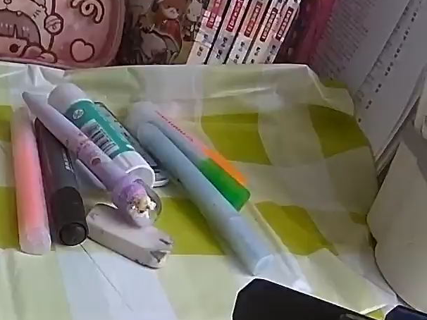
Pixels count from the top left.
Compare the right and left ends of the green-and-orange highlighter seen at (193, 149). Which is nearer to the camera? Right
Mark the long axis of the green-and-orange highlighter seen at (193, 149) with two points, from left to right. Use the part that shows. (135, 101) and (248, 199)
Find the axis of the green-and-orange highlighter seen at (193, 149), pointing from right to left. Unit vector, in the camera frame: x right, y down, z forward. x=-0.67, y=-0.53, z=0.52
